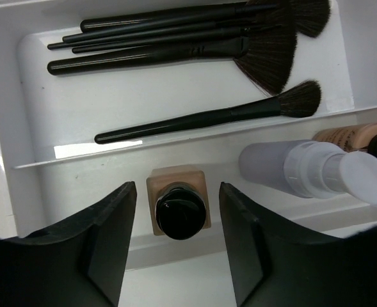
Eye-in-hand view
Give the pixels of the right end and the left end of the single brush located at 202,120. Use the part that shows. 321,98 and 94,140
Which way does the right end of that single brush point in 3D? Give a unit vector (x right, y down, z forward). (0.98, -0.19, 0.08)
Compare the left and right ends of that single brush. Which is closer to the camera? left
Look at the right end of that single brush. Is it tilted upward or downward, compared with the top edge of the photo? up
